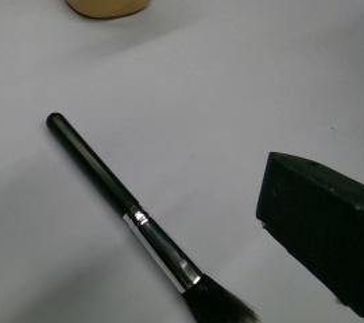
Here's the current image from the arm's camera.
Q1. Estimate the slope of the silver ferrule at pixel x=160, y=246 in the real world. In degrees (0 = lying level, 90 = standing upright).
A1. 2°

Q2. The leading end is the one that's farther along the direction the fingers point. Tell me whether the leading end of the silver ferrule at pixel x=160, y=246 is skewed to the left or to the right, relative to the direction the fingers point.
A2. left

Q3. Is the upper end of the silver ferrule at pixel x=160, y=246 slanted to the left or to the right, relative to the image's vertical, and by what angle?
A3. left by 40°

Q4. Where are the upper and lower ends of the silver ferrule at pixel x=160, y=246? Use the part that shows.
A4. x=130, y=210 and x=193, y=285

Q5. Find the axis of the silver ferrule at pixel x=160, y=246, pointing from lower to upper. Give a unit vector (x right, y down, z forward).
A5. [-0.68, -0.72, 0.16]

